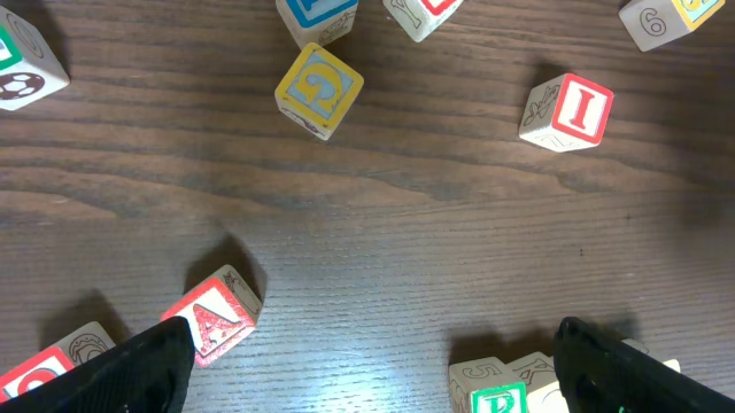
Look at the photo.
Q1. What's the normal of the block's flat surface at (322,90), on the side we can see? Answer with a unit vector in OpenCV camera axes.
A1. x=0.17, y=0.05, z=-0.98

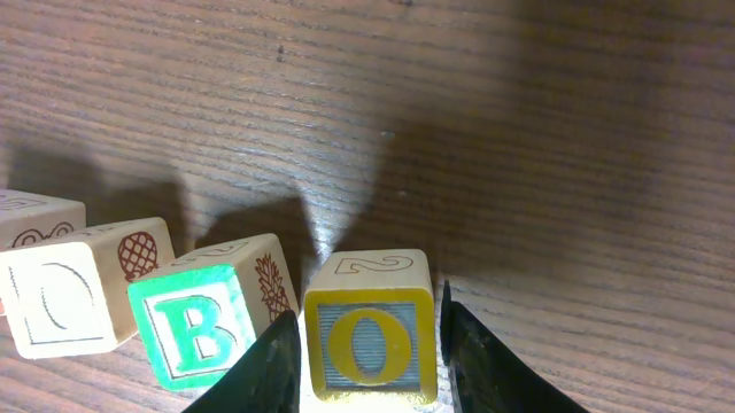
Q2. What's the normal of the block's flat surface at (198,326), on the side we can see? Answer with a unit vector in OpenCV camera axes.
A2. x=-0.09, y=0.14, z=-0.99

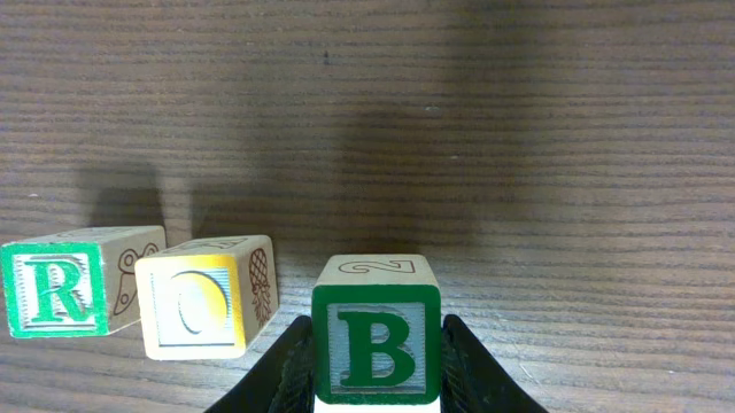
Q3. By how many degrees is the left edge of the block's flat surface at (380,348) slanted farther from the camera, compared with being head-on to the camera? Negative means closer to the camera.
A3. 1

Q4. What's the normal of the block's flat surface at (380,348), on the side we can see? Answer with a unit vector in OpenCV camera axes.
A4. x=-0.05, y=0.00, z=-1.00

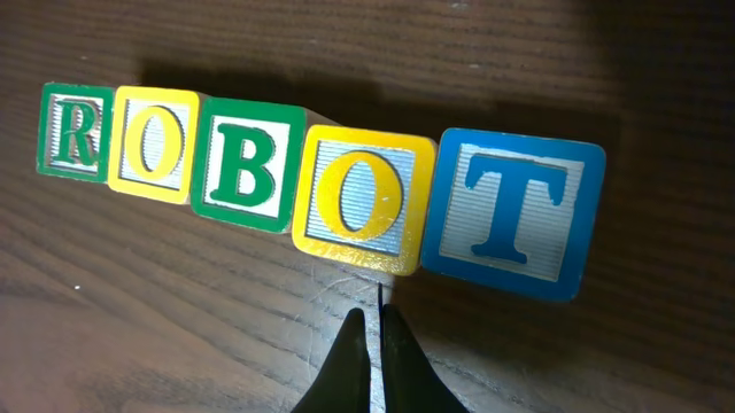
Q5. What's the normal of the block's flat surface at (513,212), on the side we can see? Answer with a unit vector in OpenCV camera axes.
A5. x=-0.30, y=0.01, z=-0.95

